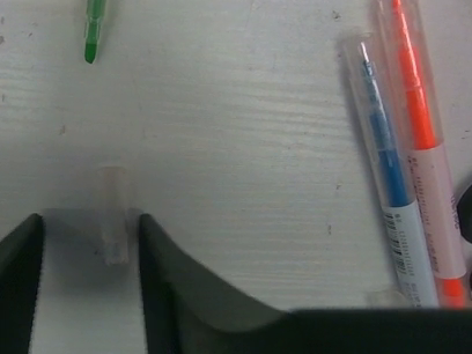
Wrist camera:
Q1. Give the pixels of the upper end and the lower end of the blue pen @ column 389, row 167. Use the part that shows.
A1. column 355, row 36 and column 423, row 307

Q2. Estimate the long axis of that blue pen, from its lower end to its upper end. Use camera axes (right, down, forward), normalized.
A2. (-0.30, -0.88, -0.37)

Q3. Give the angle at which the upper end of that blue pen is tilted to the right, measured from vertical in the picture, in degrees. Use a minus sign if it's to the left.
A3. -14

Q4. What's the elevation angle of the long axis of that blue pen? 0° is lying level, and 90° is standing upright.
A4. 3 degrees

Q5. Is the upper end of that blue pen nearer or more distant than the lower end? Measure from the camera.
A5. nearer

